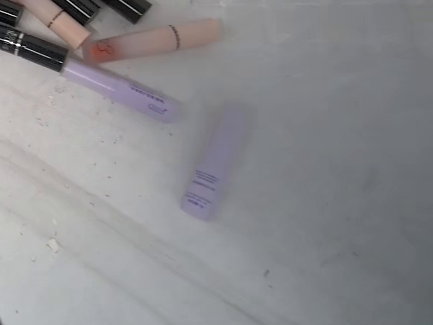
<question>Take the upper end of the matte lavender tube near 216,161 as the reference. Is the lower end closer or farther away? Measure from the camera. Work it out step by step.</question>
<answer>Ends: lower 193,216; upper 240,105
Axis, upper to lower (right, down, forward): (-0.38, 0.90, -0.23)
Result: Closer.</answer>
